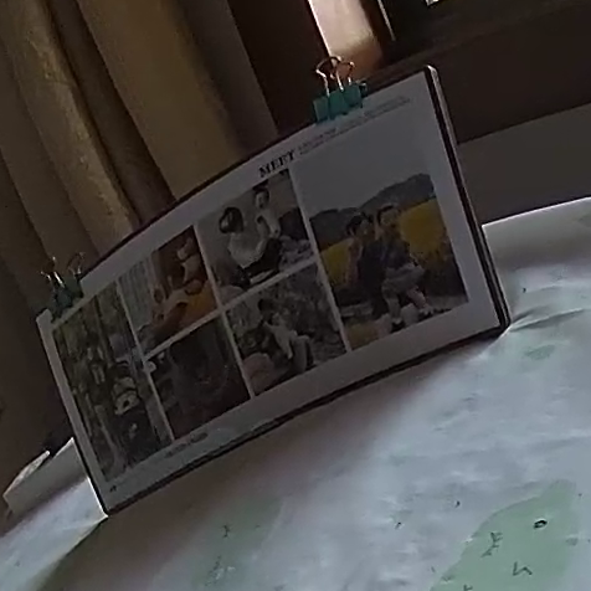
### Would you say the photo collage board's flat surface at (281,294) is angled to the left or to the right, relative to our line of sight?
To the left.

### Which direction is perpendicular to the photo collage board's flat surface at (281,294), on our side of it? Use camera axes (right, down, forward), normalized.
x=-0.47, y=0.08, z=-0.88

